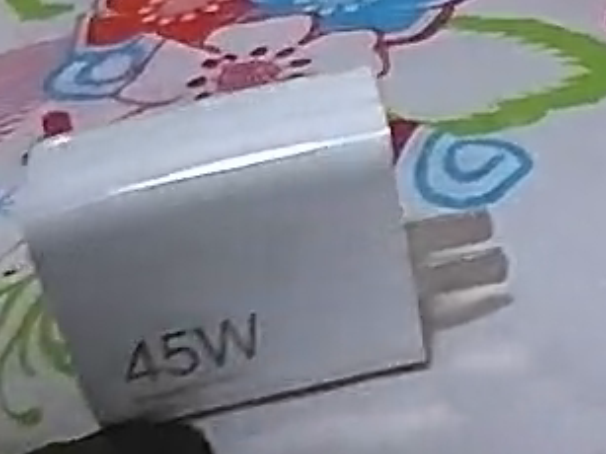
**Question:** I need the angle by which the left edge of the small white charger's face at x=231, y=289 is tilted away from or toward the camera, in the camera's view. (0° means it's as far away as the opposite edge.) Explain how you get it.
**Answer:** Normal (right, down, forward): x=0.07, y=0.52, z=-0.85
Result: toward by 2°

